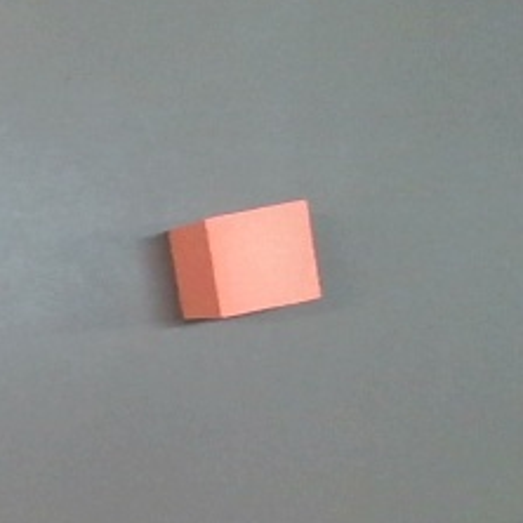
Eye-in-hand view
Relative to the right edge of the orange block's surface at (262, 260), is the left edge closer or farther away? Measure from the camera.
Closer.
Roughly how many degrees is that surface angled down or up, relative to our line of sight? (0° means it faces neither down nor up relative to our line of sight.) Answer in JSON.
{"direction": "up", "degrees": 5}
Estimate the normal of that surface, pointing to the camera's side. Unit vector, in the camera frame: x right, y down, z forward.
(0.43, -0.07, -0.90)
